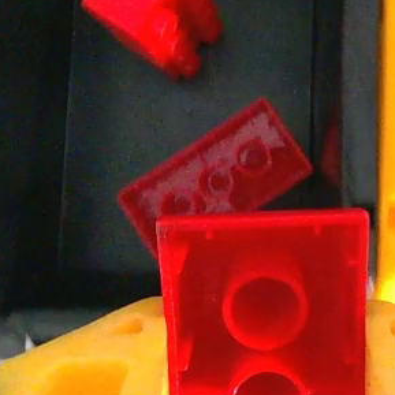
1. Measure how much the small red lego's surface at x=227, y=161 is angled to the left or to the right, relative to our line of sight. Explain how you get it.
Normal (right, down, forward): (-0.13, 0.01, -0.99)
Result: 4° left
